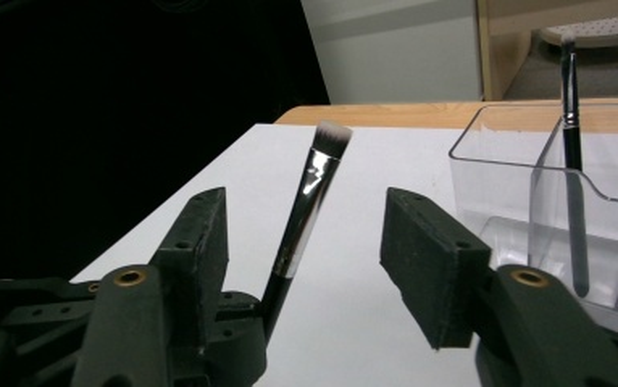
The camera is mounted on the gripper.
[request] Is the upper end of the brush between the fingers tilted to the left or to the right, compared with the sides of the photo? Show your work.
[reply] Ends: upper (336, 123); lower (260, 340)
Result: to the right
